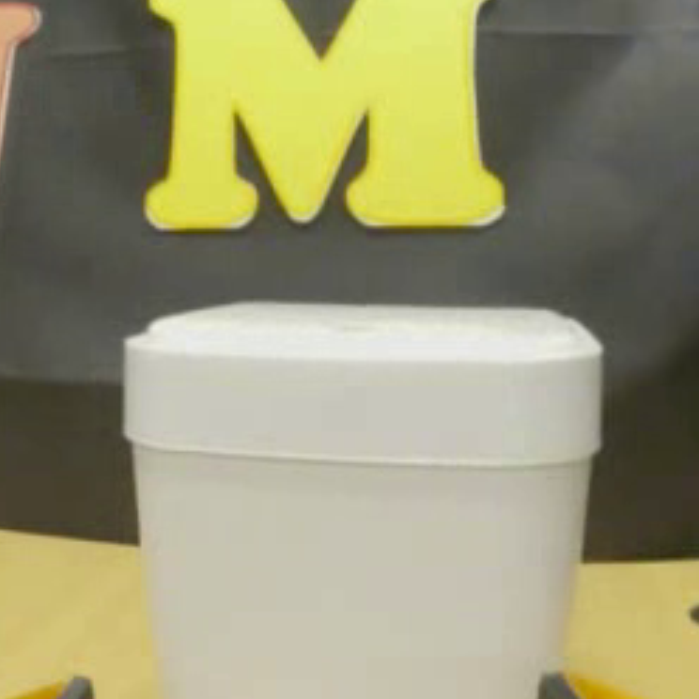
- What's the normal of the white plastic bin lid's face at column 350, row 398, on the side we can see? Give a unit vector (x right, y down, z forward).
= [-0.18, 0.14, -0.97]
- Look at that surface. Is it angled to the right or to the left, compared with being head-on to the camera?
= to the left
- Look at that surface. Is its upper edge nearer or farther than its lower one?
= nearer
